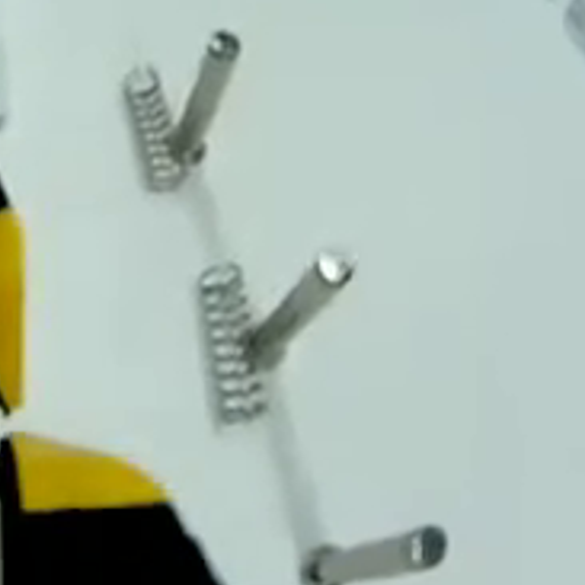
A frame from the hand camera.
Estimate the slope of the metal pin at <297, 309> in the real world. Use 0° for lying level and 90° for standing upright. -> 89 degrees
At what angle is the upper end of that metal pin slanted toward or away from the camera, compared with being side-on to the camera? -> 54 degrees toward
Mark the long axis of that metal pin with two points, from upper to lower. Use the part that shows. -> <344, 255> and <249, 361>
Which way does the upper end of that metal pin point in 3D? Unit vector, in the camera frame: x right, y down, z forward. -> (0.40, -0.46, -0.79)
